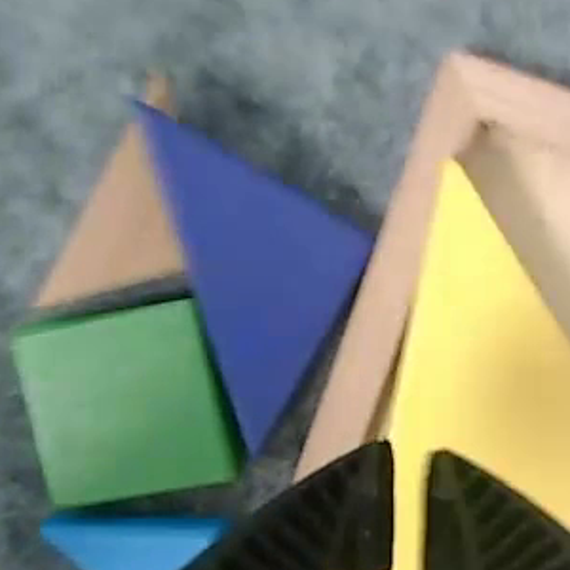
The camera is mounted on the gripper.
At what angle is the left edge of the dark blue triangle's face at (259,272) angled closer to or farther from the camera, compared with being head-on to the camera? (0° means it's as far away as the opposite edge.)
3° farther.
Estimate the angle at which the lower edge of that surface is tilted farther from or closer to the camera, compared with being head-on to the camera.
2° farther.
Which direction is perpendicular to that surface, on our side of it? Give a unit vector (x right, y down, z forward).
(-0.03, 0.04, -1.00)
